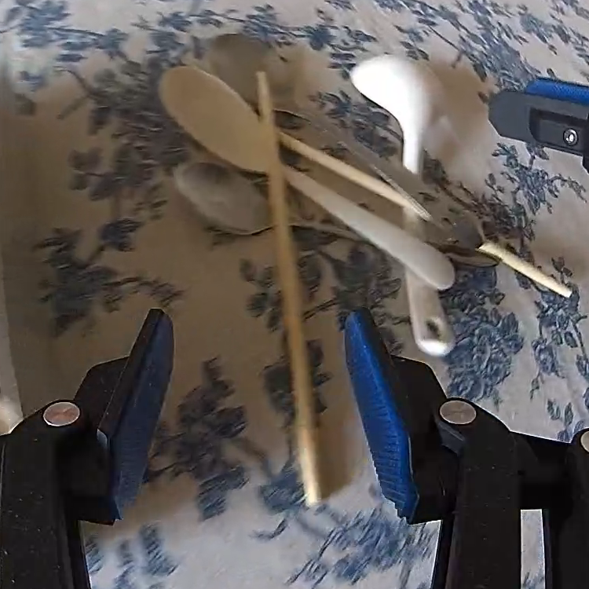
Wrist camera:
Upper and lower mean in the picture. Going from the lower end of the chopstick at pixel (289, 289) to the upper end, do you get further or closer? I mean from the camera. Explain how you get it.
Ends: upper (262, 71); lower (314, 505)
Axis, lower to upper (right, down, forward): [-0.12, -0.94, 0.32]
Result: Further.
